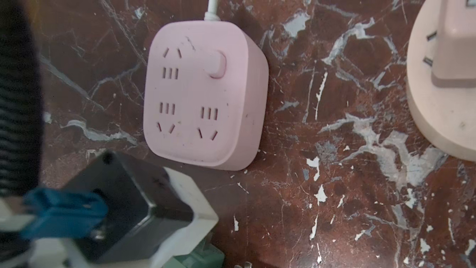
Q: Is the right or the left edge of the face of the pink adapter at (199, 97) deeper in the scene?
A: the left edge
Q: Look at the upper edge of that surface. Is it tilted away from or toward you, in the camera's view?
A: away from me
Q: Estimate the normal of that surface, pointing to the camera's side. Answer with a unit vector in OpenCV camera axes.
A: [-0.62, -0.20, -0.76]
